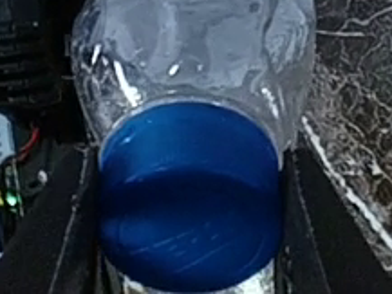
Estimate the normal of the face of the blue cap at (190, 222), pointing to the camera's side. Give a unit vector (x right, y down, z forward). x=-0.03, y=0.37, z=-0.93
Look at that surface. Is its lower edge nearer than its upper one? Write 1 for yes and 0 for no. 0
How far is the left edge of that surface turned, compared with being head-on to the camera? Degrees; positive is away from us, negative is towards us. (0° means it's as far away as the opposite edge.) 3
